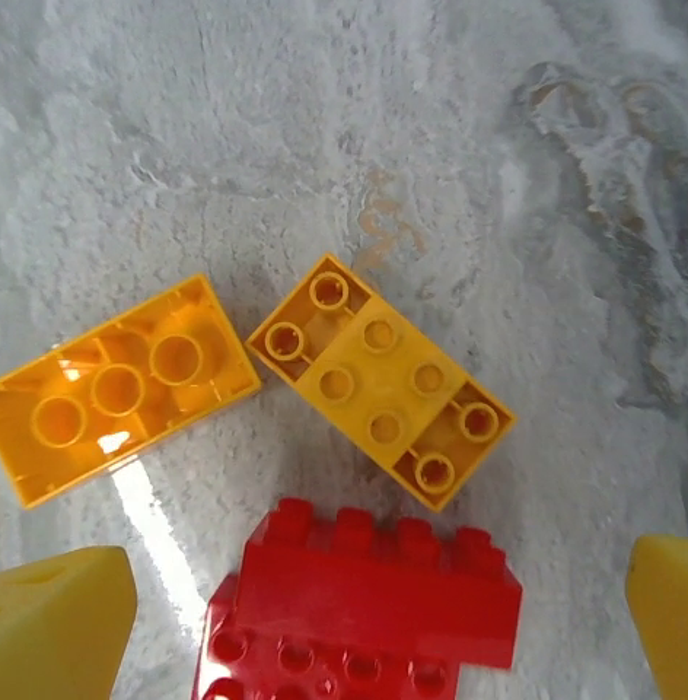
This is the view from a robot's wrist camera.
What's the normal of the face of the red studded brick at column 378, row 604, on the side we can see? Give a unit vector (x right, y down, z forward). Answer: x=-0.04, y=-0.08, z=-1.00
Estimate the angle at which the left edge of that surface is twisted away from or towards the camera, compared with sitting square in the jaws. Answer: 1 deg towards
